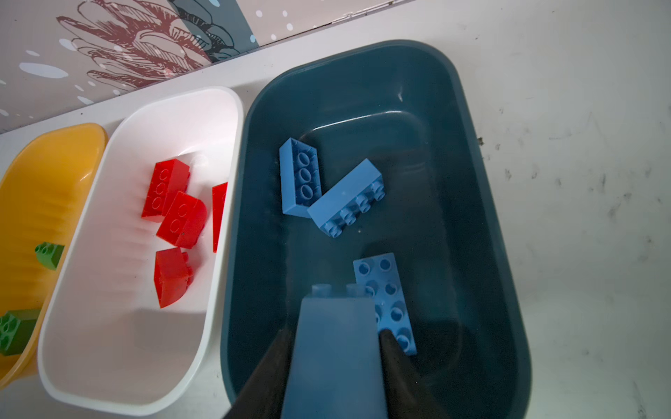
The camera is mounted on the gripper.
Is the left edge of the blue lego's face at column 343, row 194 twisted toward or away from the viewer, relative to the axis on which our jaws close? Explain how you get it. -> Normal (right, down, forward): [-0.25, -0.29, -0.93]
Line between the fingertips: [1.00, 0.00, 0.01]
Result: Away
